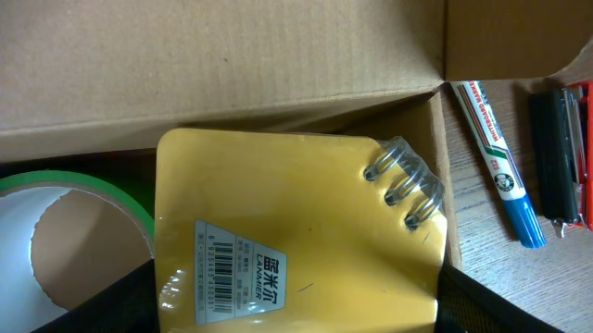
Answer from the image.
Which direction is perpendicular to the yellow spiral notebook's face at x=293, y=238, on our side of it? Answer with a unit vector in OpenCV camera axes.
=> (0.01, 0.05, -1.00)
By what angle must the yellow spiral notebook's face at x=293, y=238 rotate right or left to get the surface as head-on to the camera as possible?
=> 0 deg
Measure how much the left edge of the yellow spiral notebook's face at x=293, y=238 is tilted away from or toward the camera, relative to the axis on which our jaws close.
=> 1 deg toward
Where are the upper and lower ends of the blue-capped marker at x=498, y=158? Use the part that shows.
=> x=463, y=77 and x=536, y=247
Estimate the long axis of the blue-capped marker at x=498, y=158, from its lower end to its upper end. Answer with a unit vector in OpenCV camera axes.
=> (-0.45, -0.89, -0.10)
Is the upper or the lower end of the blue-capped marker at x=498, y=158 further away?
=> lower
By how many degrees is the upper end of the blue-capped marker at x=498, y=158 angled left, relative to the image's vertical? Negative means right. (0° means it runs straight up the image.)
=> 23
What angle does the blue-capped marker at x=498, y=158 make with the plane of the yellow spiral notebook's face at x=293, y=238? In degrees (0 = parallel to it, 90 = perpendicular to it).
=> 3 deg
